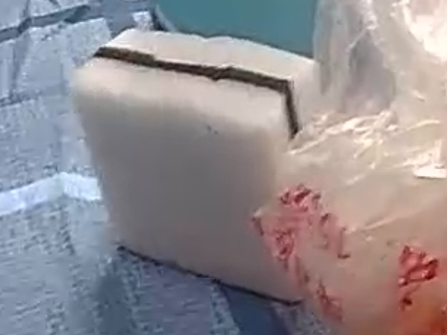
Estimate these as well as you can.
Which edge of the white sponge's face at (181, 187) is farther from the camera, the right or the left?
the left edge
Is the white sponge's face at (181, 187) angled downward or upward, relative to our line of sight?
downward
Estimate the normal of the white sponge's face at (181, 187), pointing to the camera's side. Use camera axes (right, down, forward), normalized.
[-0.46, 0.57, -0.68]
